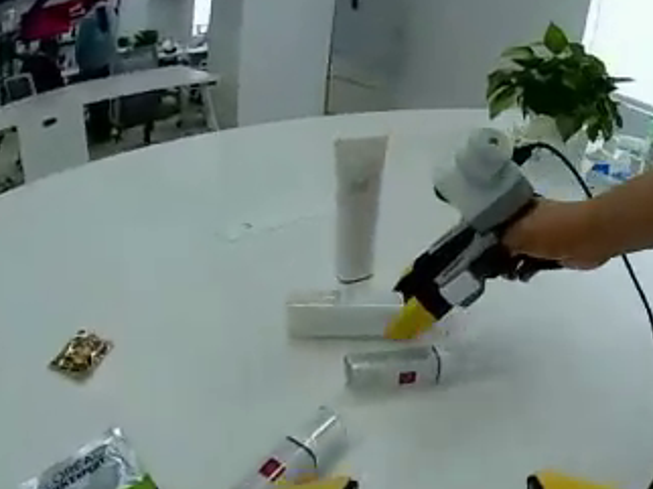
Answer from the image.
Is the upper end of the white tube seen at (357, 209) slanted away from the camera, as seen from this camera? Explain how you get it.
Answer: Ends: upper (361, 135); lower (354, 283)
Axis, lower to upper (right, down, forward): x=0.01, y=-0.92, z=-0.39
Result: No
